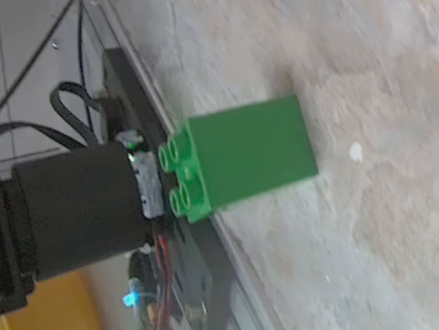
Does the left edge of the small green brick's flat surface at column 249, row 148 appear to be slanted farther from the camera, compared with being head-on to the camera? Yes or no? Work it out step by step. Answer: Normal (right, down, forward): [0.23, -0.18, -0.96]
Result: No
